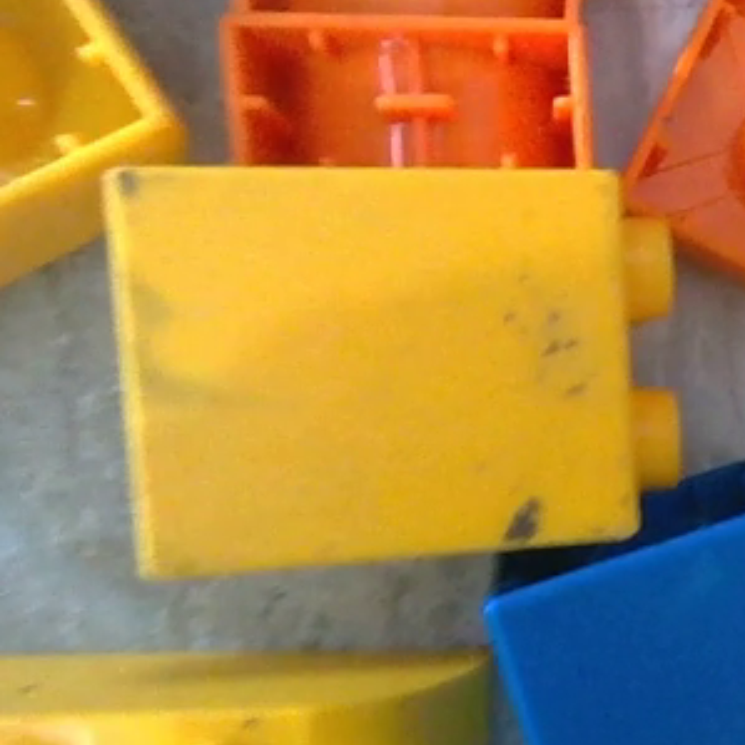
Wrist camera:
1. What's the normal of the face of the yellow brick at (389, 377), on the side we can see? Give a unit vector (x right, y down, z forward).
[-0.15, 0.02, -0.99]
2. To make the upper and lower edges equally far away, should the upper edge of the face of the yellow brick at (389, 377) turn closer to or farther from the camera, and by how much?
Turn it farther from the camera by 2 degrees
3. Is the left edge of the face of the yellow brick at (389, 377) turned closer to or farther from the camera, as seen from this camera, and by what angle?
Farther from the camera by 7 degrees
